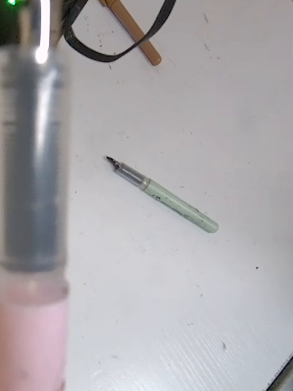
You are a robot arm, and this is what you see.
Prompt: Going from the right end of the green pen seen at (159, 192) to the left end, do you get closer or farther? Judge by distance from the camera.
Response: Closer

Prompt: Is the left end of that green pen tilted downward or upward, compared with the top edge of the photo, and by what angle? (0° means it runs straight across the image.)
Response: 33° up

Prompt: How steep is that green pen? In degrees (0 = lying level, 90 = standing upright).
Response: 0°

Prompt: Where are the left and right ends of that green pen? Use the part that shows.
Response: (105, 157) and (217, 230)

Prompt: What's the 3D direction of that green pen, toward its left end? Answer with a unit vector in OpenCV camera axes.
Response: x=-0.82, y=-0.52, z=-0.25

